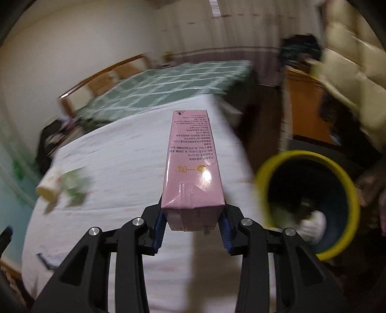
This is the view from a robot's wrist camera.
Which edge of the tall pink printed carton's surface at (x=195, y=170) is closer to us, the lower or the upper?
Lower

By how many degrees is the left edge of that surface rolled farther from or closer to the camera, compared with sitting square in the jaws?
Farther by 2°

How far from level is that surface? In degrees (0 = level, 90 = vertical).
11°

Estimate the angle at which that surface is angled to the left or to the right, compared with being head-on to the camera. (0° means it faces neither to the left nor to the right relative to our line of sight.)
Left by 1°

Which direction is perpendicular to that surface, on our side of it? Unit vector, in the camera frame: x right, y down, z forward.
x=-0.02, y=-0.72, z=-0.70

